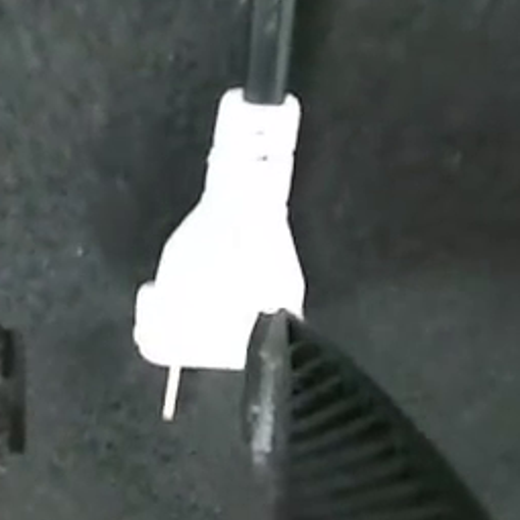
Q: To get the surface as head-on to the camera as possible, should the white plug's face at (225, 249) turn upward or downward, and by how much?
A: Turn it up by 26°
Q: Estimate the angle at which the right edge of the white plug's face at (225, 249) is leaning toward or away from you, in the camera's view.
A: Away by 5°
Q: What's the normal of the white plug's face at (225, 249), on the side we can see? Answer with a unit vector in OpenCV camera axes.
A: x=0.11, y=0.45, z=-0.89
